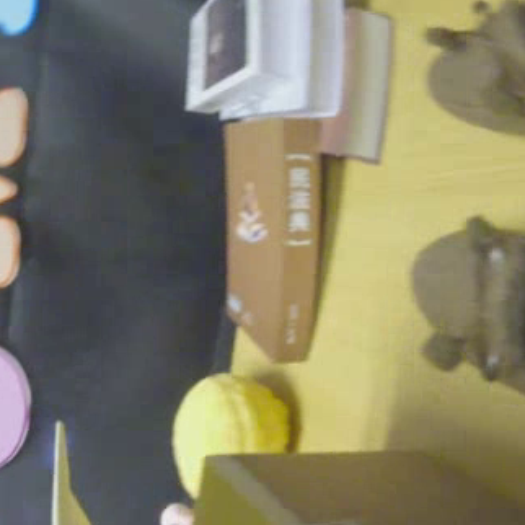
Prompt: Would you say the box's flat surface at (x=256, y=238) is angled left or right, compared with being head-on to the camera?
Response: left

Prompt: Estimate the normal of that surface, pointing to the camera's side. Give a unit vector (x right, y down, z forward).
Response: x=-0.94, y=0.03, z=-0.35

